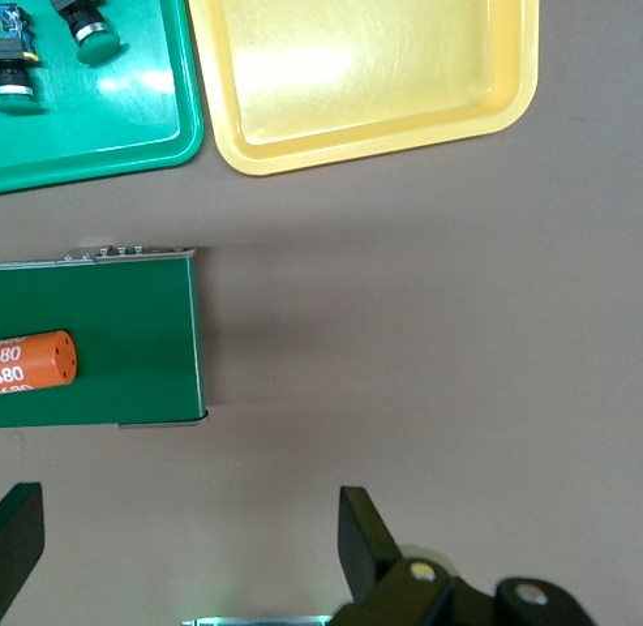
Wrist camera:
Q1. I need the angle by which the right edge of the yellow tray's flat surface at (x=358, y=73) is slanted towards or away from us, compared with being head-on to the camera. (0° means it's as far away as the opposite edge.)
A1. 12 deg away from us.

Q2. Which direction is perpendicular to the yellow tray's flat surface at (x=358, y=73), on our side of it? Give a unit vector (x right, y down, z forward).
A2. [0.16, 0.32, -0.94]

